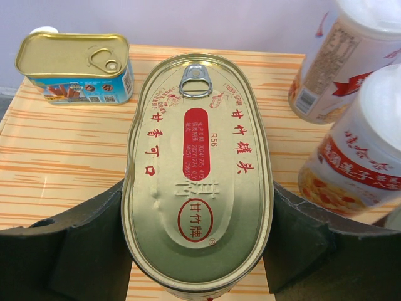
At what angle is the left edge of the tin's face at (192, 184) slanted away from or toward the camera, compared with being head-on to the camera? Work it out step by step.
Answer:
Normal (right, down, forward): x=0.03, y=-0.50, z=-0.87
Result: 0 degrees.
